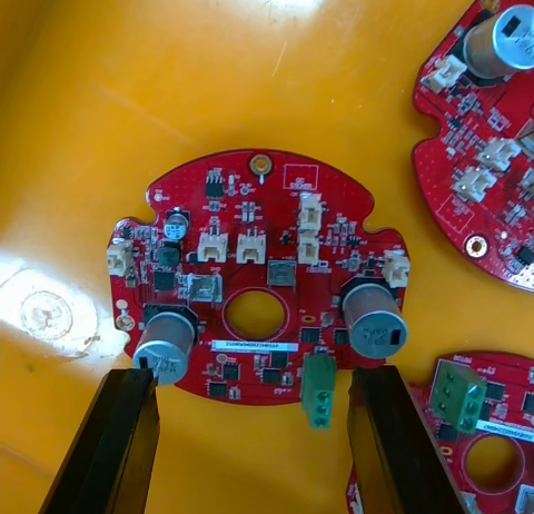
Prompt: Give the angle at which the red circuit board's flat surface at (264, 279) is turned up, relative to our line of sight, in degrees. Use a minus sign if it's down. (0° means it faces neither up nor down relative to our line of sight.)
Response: -32

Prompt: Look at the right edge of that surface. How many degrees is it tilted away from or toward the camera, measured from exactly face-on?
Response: 0°

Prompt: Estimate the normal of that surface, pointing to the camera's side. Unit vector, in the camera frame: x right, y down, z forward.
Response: x=0.01, y=0.49, z=-0.87

